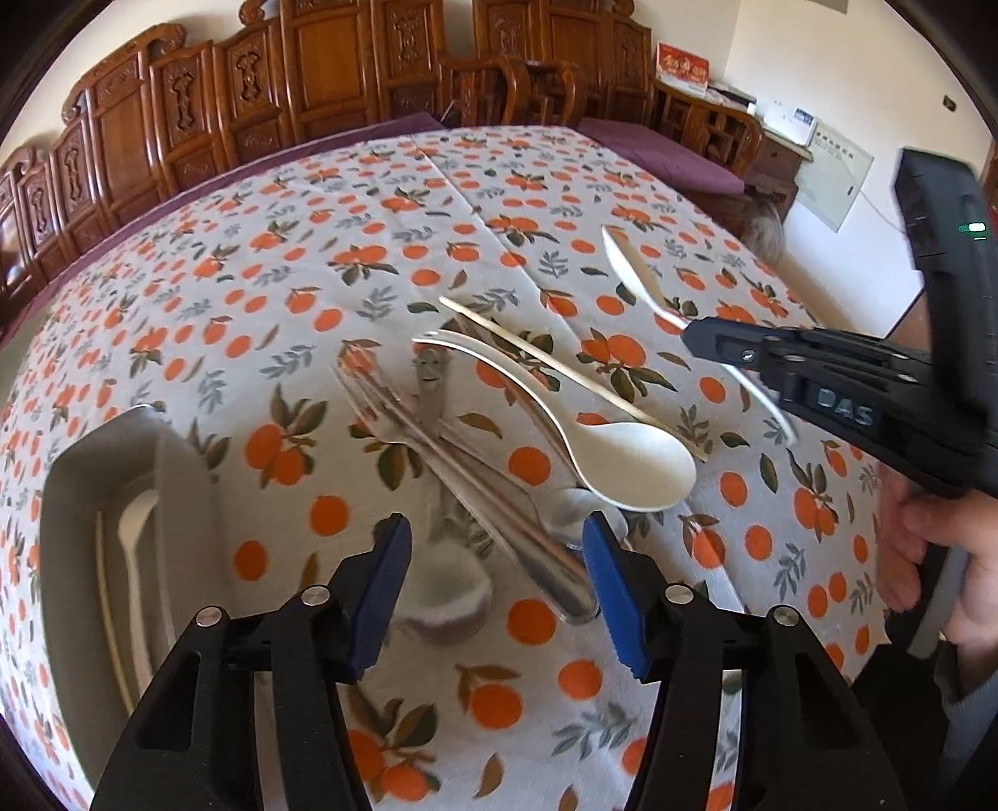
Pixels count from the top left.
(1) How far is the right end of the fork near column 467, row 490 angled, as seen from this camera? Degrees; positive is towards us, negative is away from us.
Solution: 19
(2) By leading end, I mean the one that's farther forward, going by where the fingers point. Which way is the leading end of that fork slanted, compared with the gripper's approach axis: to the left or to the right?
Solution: Left
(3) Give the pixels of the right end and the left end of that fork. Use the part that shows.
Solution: column 602, row 608 and column 340, row 364
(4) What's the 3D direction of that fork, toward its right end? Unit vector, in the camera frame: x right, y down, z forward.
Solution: x=0.73, y=0.59, z=-0.35
